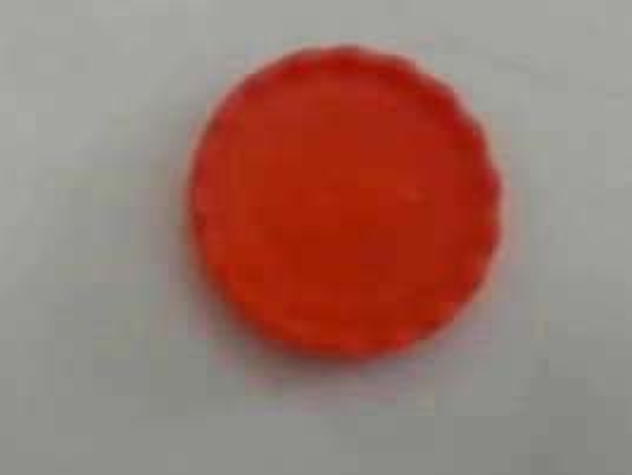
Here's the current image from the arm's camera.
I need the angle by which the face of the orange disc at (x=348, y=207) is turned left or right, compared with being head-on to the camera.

Right by 11°.

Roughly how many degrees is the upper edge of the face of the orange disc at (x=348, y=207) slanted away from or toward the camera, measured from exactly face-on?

Away by 10°.

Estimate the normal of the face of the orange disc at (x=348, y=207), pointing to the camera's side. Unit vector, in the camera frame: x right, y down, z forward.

x=0.17, y=-0.16, z=-0.97

